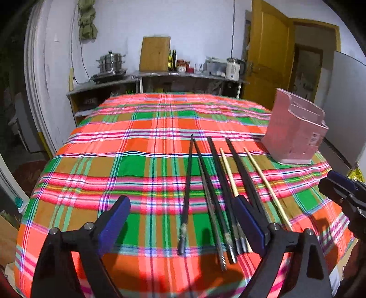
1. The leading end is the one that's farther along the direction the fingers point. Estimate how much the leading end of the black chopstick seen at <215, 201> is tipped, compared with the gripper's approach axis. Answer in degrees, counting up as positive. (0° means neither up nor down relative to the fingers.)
25
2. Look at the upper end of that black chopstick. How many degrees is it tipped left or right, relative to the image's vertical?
Left by 18 deg
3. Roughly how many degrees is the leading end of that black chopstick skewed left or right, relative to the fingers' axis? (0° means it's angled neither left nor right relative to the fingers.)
Left by 8 deg
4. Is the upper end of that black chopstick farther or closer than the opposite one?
Farther
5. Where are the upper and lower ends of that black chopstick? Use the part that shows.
<193, 138> and <234, 263>
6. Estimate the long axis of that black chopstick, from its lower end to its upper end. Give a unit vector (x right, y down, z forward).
x=-0.14, y=-0.59, z=0.79
